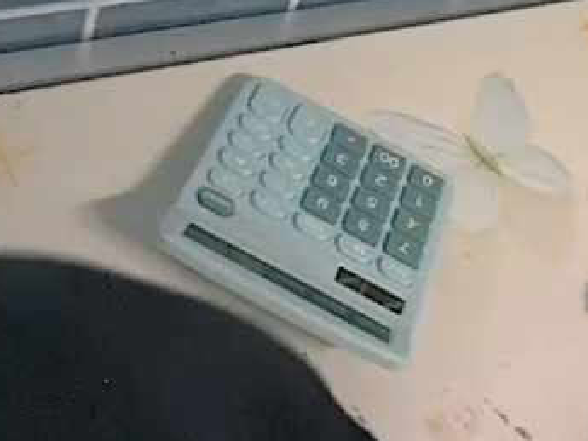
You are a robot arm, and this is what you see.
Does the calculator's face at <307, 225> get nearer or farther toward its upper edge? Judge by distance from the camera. farther
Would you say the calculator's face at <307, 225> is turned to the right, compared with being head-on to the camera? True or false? true
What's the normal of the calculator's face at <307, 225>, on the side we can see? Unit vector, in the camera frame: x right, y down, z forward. (0.38, -0.61, -0.69)
